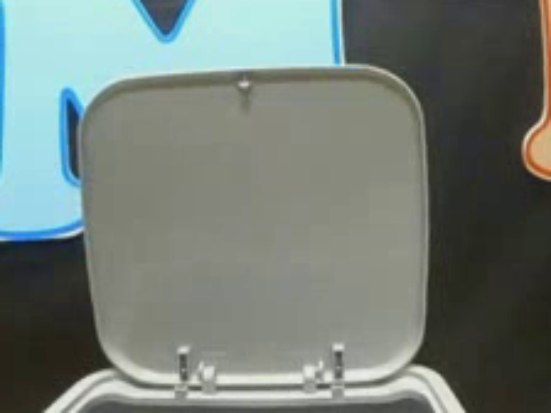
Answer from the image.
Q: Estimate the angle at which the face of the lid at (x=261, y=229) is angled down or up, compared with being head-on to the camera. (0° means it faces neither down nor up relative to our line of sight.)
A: Down by 14 deg
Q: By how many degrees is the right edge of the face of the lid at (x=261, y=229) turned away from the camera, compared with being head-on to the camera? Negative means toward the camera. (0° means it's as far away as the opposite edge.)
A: -5
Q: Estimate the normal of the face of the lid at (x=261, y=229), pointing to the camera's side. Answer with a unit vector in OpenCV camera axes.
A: x=-0.08, y=0.21, z=-0.98
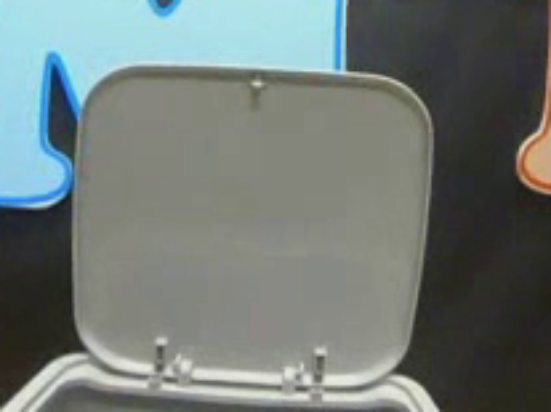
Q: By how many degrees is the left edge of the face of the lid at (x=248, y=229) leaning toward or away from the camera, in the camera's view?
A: Away by 4 deg
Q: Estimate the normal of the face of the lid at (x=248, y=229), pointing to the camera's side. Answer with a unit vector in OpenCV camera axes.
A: x=-0.04, y=0.26, z=-0.97
